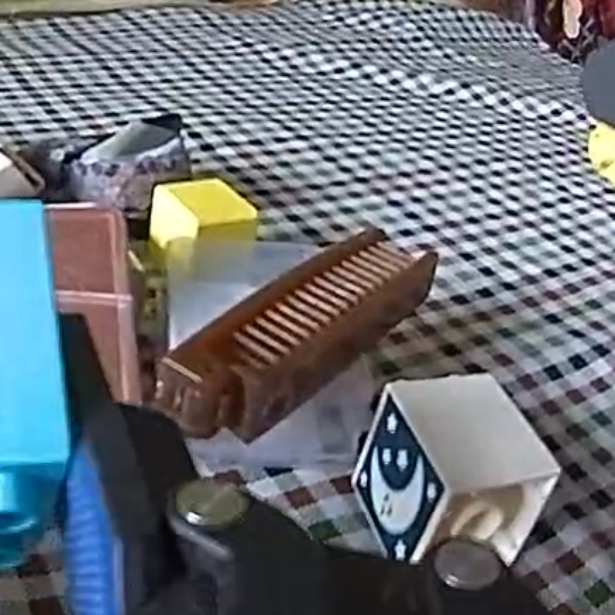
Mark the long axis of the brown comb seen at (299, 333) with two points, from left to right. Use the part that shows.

(165, 417) and (428, 242)

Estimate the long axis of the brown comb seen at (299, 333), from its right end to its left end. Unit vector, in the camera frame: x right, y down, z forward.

(-0.52, 0.32, -0.79)

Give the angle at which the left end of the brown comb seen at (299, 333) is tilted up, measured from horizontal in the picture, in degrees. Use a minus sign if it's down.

-34

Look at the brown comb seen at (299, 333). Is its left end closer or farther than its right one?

Closer.

